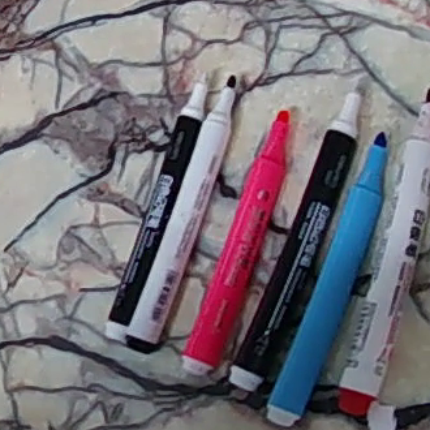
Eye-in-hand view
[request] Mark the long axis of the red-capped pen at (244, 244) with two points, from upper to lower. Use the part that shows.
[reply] (286, 111) and (195, 375)
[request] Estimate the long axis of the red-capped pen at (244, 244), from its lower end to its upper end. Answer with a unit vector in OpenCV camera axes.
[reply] (0.33, -0.93, 0.18)
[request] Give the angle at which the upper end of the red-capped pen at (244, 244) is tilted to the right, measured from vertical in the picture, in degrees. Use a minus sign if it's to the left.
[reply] 19
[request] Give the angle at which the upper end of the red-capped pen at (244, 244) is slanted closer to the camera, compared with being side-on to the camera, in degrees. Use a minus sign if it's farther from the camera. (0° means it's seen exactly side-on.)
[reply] -10
